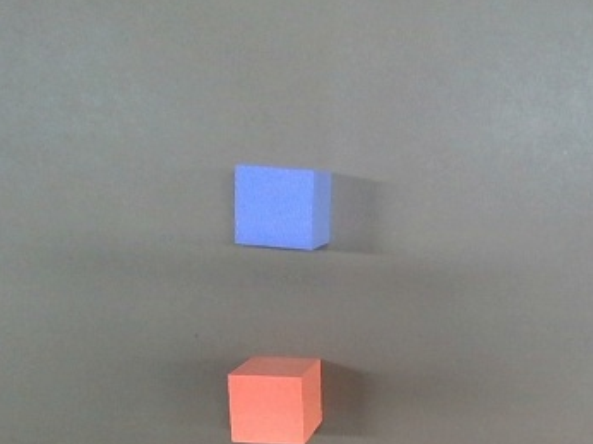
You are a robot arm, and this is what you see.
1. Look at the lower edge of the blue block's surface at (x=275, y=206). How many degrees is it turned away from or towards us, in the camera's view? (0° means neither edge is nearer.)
away from us by 4°
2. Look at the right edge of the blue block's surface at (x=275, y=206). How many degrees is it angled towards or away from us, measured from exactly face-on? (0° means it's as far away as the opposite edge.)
towards us by 17°
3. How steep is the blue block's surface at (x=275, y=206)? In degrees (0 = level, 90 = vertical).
2°
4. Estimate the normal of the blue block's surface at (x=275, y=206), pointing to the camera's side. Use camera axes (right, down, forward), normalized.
x=-0.26, y=0.09, z=-0.96
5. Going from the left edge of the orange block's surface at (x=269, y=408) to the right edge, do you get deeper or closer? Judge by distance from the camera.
closer
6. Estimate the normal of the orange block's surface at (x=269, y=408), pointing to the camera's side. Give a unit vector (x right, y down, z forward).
x=-0.29, y=0.05, z=-0.96
